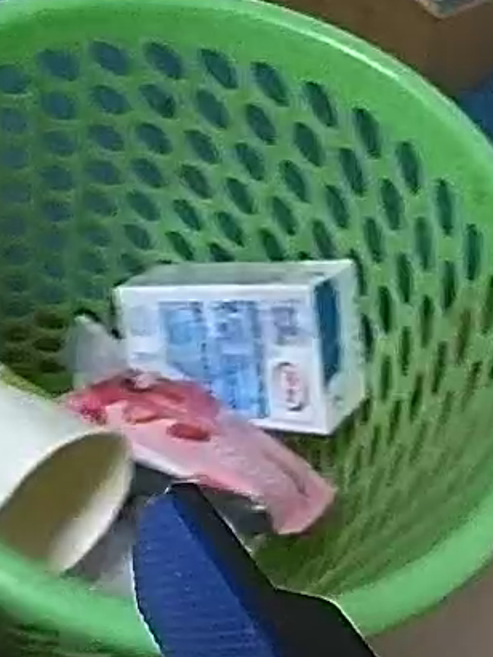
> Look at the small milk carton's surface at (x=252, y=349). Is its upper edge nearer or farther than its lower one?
Nearer.
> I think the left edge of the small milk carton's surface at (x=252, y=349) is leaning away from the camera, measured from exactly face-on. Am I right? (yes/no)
Yes.
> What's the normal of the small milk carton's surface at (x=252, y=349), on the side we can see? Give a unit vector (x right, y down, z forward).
[-0.50, 0.29, -0.82]
